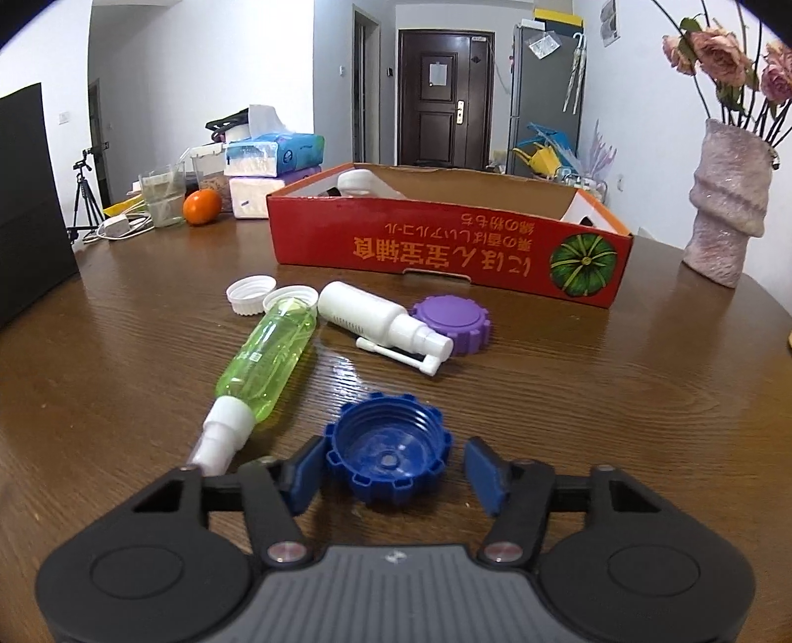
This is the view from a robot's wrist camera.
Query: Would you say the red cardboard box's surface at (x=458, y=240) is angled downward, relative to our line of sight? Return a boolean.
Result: true
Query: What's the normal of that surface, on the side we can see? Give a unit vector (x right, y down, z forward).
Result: [-0.25, 0.56, -0.79]
